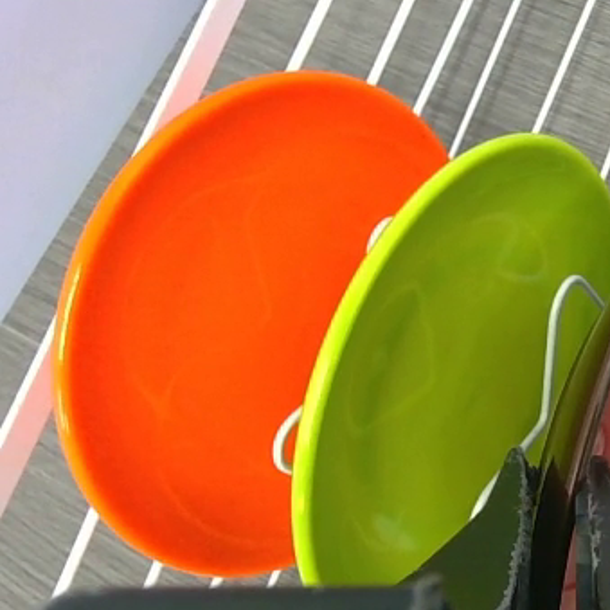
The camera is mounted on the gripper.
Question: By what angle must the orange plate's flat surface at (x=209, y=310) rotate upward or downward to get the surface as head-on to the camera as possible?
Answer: turn it up by 14 deg

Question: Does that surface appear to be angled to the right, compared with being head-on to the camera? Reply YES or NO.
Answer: YES

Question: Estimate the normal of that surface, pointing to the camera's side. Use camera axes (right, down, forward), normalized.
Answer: x=0.58, y=0.20, z=-0.79

